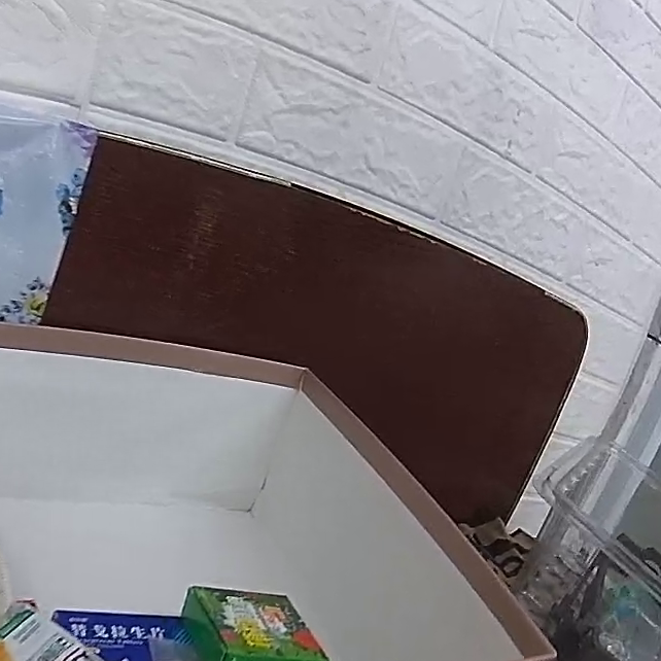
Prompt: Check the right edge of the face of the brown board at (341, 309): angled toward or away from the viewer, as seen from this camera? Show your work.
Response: Normal (right, down, forward): [0.54, 0.34, -0.77]
Result: Away

